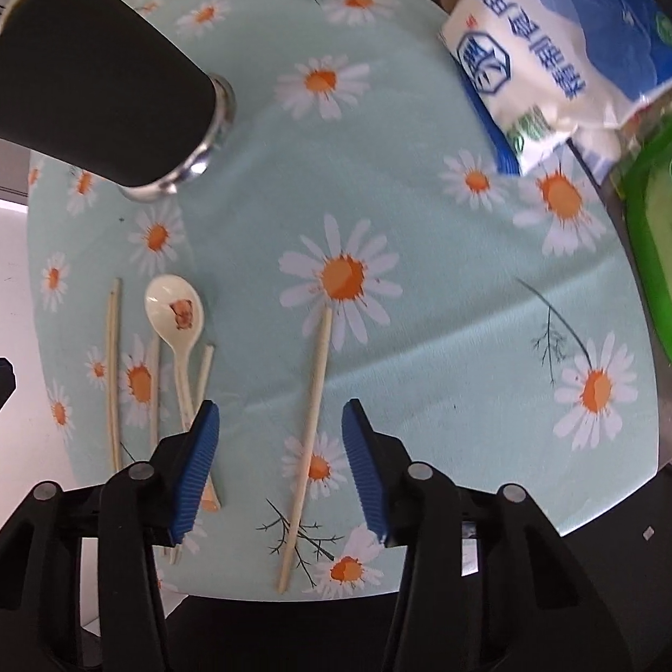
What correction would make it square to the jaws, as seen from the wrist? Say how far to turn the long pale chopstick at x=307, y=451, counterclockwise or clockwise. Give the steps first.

Ends: upper x=327, y=304; lower x=280, y=593
Axis, lower to upper (right, down, forward): x=0.13, y=-0.99, z=-0.04
Fingers: x=-0.17, y=-0.28, z=0.94
Result: Turn it 7 deg CCW.

